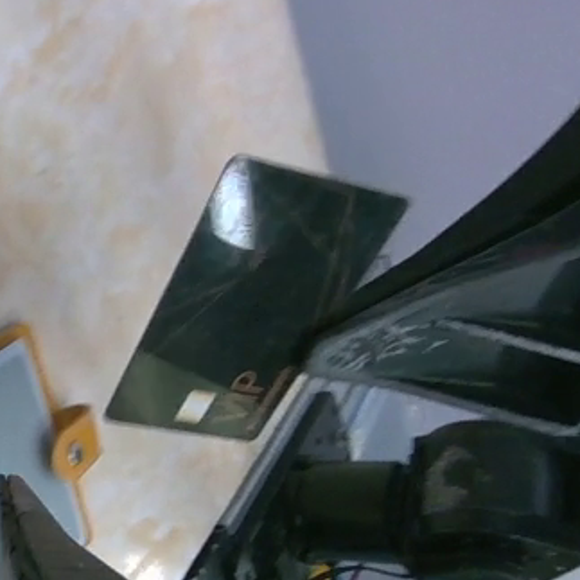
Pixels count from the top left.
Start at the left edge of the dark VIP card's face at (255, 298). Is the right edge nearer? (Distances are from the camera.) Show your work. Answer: Normal (right, down, forward): (0.40, 0.45, -0.80)
Result: No
